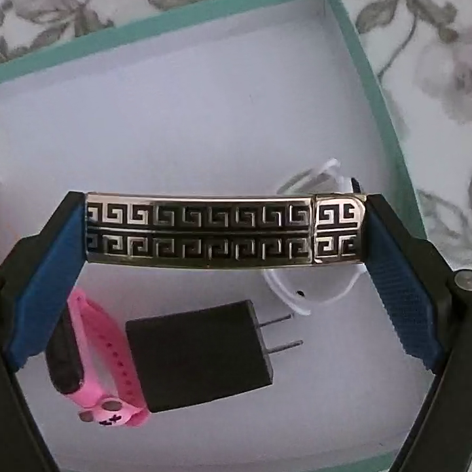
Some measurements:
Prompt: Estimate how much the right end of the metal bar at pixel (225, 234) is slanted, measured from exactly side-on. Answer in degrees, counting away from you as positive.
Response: 1

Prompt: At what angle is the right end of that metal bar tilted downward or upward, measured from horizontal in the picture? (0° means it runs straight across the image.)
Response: 0°

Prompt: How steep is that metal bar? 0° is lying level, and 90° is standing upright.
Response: 11°

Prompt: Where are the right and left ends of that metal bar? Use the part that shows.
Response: (367, 228) and (84, 228)

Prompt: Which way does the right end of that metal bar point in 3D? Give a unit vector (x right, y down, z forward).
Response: [1.00, 0.00, 0.03]

